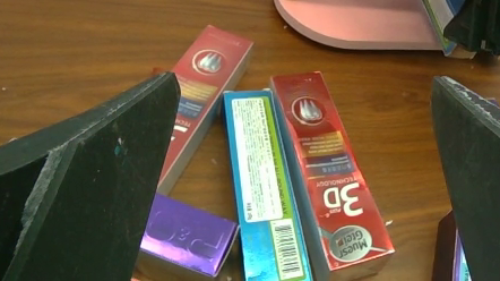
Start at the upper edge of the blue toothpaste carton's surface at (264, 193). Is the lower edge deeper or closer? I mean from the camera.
closer

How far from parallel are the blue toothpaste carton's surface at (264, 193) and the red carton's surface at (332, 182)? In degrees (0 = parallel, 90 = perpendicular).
0 degrees

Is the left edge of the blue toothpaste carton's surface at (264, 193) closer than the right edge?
yes

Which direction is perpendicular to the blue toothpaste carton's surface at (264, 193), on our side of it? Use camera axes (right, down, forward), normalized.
(0.12, -0.55, -0.83)

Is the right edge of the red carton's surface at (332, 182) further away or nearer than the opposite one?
further away

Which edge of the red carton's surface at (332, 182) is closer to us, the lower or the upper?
the lower edge

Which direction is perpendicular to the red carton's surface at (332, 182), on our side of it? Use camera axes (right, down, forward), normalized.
(0.11, -0.55, -0.83)

